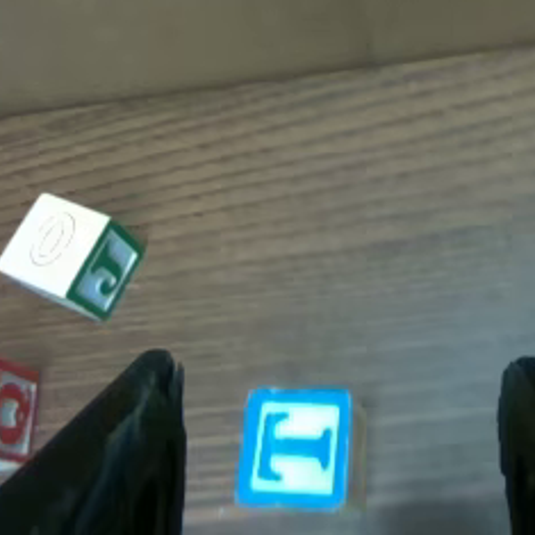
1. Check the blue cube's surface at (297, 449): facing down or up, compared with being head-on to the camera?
Up
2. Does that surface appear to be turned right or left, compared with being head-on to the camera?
Left
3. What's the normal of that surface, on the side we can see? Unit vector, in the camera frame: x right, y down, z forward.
[-0.24, -0.37, -0.90]
